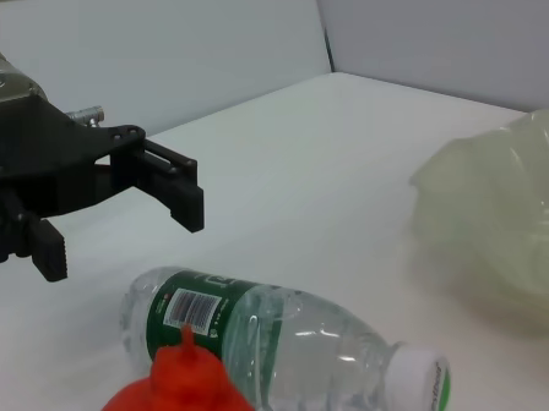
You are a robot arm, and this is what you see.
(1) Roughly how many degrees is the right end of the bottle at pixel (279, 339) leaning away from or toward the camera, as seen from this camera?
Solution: 23° toward.
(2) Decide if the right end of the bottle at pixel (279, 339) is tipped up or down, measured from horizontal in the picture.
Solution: Down.
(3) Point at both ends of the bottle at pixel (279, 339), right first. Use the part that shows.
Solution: (448, 400) and (127, 285)
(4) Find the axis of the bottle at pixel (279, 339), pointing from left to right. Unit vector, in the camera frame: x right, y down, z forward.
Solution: x=0.88, y=0.21, z=-0.42
